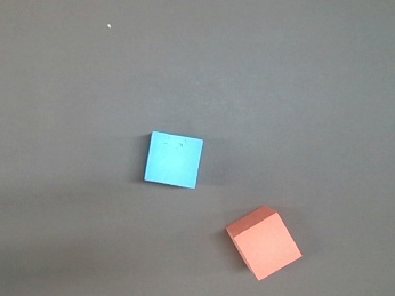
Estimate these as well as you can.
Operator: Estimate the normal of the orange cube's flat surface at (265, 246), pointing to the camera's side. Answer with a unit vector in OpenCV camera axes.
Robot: [0.07, 0.00, -1.00]
